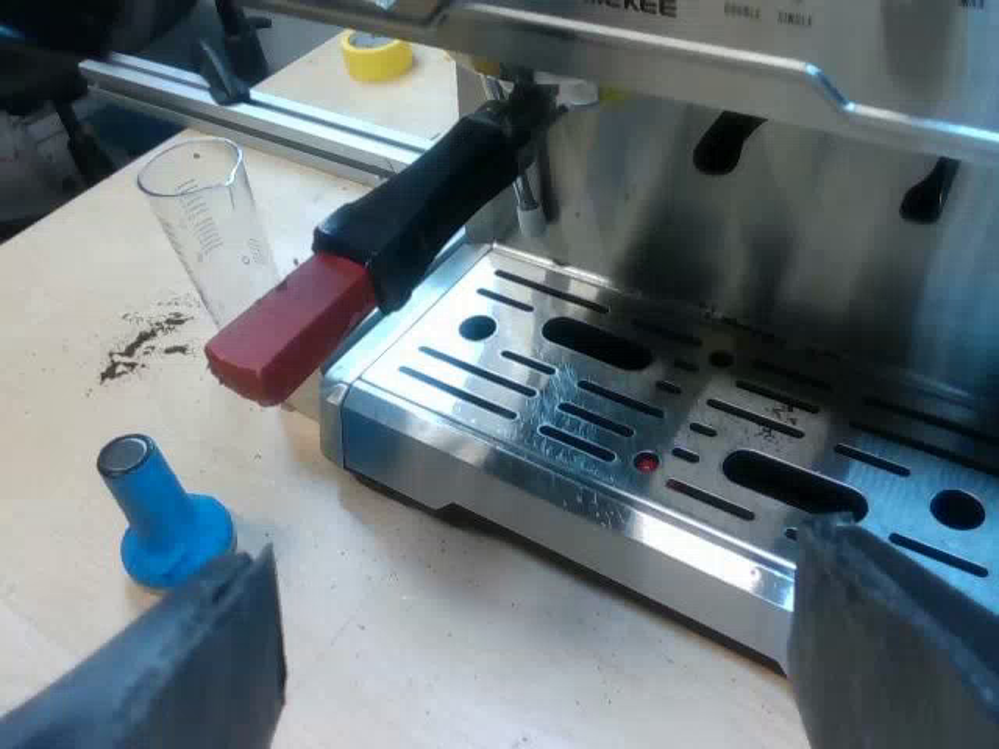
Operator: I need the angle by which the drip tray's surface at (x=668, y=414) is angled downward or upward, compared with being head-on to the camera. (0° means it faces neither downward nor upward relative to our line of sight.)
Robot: 43 degrees up
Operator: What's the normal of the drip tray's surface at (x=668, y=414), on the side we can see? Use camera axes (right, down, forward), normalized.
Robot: [-0.14, -0.71, -0.69]
